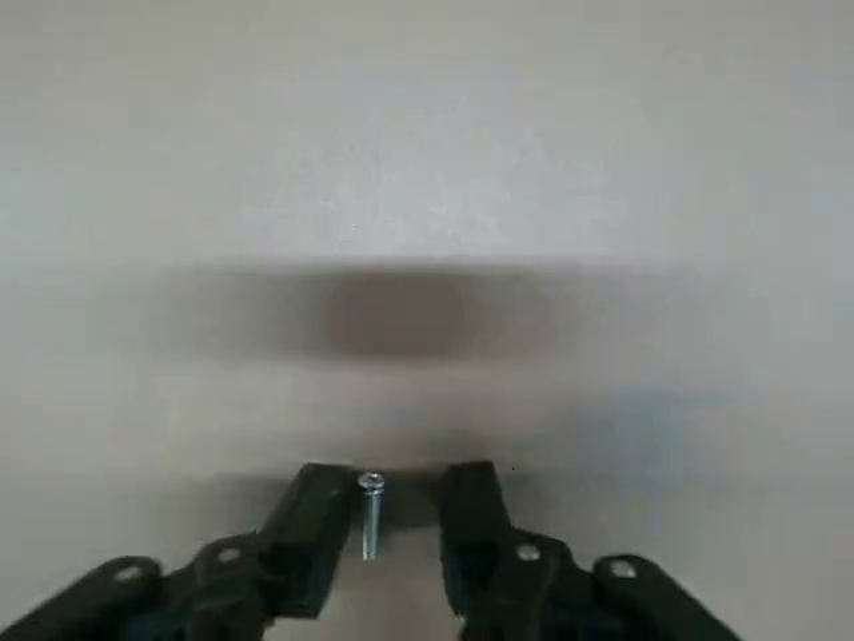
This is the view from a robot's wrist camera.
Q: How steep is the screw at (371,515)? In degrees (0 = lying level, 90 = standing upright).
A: 2 degrees
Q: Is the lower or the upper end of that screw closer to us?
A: The upper end
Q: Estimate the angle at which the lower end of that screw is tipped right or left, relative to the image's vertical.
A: 3 degrees left
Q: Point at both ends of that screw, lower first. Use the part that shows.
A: (369,560) and (374,472)
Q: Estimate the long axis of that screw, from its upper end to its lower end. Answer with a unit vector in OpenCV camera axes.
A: x=-0.07, y=0.99, z=0.13
